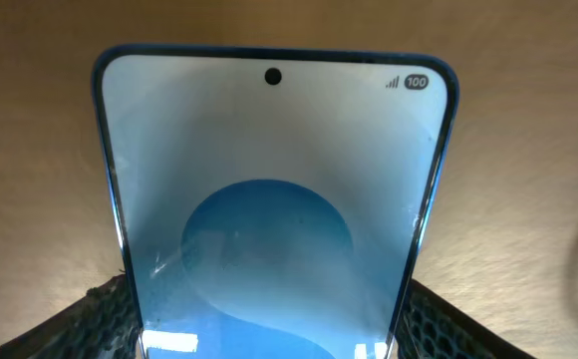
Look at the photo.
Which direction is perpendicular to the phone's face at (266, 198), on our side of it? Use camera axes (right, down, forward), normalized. [0.01, 0.39, -0.92]
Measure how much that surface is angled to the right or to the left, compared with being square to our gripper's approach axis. 2° to the left.
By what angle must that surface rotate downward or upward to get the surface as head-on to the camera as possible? Turn it 26° upward.
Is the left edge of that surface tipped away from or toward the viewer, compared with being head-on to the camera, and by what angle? 4° away from the viewer.
